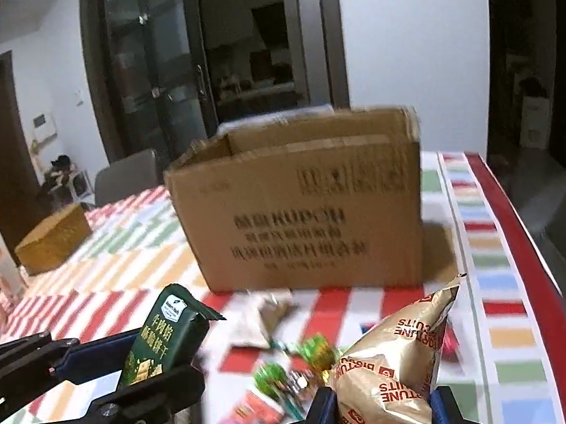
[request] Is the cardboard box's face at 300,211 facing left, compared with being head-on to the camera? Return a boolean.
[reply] True
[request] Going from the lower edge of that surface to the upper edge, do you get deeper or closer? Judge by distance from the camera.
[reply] Closer
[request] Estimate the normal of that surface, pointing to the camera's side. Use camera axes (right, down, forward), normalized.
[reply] (-0.28, 0.50, -0.82)
